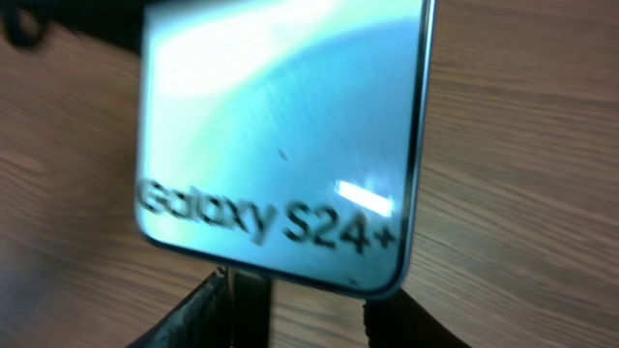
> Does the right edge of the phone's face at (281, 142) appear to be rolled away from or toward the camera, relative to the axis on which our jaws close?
Toward
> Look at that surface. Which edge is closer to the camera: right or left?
Right
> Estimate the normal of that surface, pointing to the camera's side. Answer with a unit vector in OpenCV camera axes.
x=-0.34, y=0.03, z=-0.94
